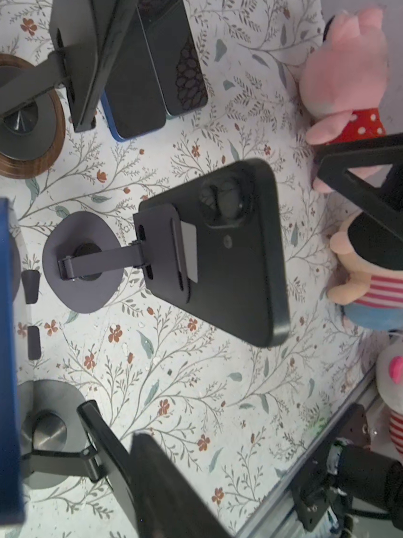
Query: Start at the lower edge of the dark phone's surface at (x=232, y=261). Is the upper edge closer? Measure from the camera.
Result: yep
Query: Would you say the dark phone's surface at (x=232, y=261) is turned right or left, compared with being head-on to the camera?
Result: left
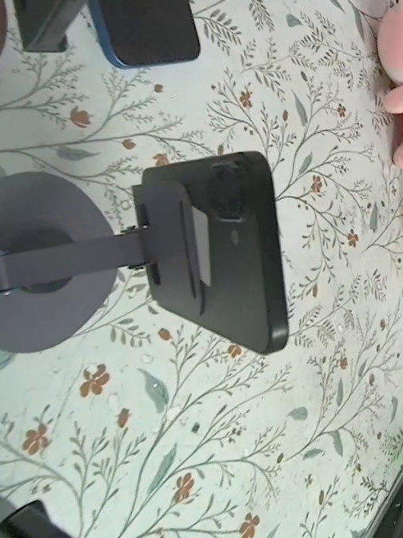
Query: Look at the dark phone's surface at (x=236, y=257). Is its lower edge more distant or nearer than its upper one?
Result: more distant
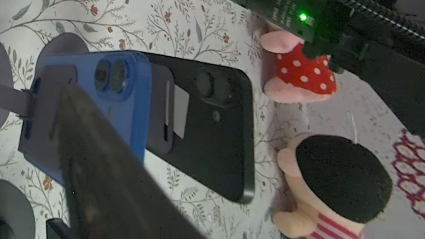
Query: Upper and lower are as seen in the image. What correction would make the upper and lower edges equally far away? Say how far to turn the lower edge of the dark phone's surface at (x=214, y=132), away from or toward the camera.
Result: turn it away from the camera by 2 degrees
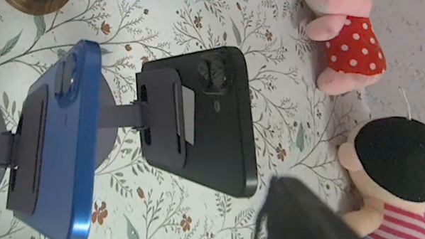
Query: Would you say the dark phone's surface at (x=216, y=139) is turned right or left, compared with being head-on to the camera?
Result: left
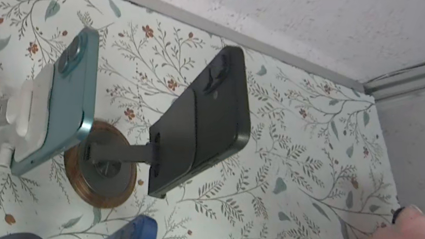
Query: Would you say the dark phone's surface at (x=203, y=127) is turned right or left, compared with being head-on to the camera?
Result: left
